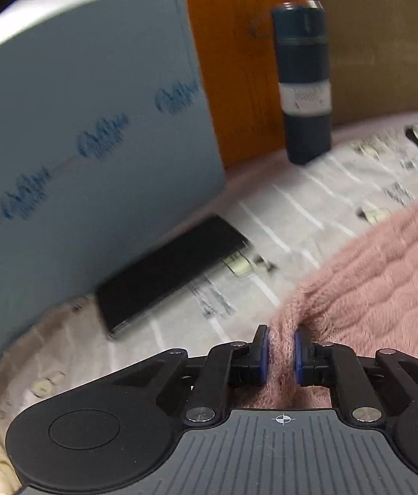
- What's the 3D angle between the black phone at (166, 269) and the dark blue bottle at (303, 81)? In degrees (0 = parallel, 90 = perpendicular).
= 90°
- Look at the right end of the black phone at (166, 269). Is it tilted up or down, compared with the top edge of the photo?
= up
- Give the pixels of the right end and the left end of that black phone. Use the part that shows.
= (238, 224) and (97, 316)
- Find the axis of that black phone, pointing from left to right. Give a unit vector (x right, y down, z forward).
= (0.83, -0.52, 0.20)
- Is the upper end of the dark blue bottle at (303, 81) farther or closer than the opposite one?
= closer
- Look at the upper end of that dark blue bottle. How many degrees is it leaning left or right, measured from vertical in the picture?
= left by 5°
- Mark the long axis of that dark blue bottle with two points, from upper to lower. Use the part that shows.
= (295, 0) and (310, 164)
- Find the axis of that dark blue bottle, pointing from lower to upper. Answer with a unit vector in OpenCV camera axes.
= (-0.29, -0.71, -0.65)
